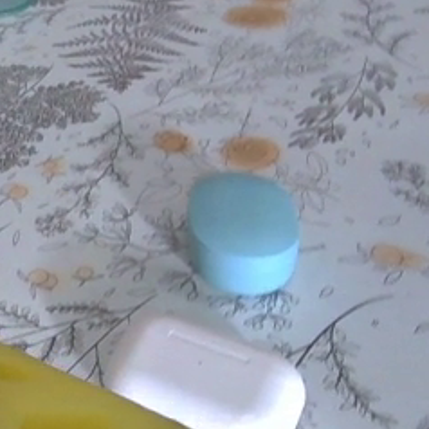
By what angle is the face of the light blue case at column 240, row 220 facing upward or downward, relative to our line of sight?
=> Up by 48°.
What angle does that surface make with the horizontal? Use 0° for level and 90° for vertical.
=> 4°.
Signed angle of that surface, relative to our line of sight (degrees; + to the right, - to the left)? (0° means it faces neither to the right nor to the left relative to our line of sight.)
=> 5
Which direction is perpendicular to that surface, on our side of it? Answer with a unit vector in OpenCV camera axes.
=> [0.03, -0.75, -0.66]
